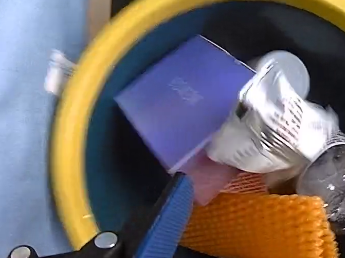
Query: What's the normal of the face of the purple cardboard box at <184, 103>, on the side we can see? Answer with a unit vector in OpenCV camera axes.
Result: (-0.38, -0.51, -0.77)
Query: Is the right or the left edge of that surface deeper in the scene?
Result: The left edge.
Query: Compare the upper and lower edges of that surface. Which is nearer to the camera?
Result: The lower edge.
